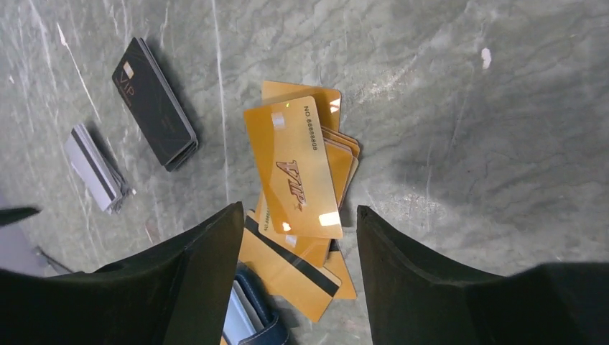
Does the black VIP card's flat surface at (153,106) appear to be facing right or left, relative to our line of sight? left
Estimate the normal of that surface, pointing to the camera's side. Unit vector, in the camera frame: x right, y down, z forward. (-0.55, 0.33, -0.77)
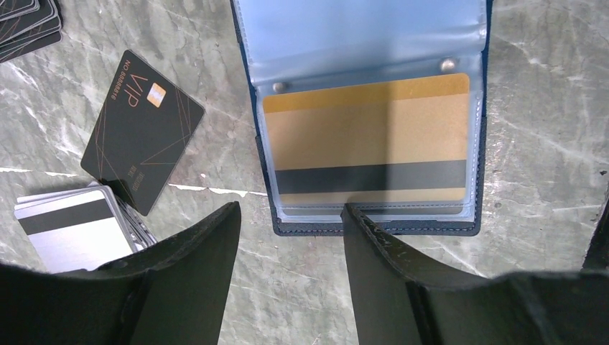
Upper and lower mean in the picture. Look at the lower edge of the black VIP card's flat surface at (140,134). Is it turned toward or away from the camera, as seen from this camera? away
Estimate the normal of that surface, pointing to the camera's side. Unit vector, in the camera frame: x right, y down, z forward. (-0.23, 0.32, -0.92)
